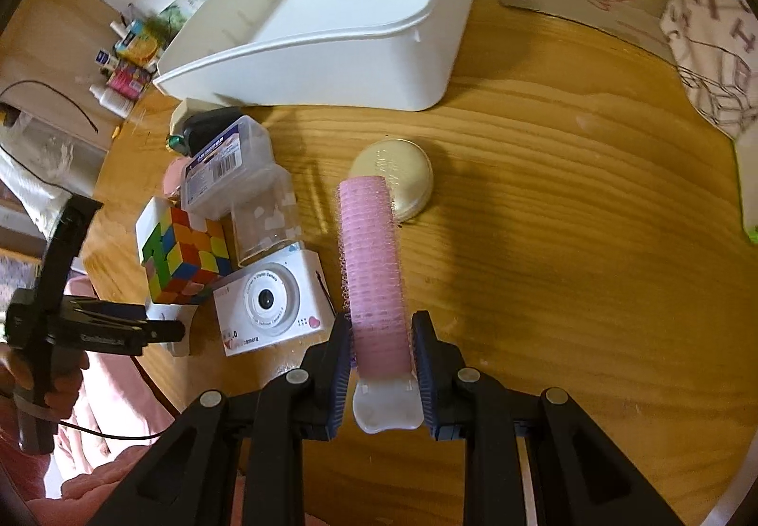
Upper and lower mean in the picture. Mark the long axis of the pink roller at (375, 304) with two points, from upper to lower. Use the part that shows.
(360, 176) and (391, 431)

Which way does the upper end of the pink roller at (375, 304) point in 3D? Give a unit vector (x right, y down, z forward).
[-0.12, -0.97, 0.21]

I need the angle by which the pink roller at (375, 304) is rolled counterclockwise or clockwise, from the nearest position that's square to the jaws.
8 deg CCW

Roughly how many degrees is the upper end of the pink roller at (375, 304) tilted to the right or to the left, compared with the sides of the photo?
7 deg left

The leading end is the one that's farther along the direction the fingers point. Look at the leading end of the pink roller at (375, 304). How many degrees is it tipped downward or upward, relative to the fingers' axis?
60 deg up

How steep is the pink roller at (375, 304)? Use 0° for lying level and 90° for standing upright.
2 deg

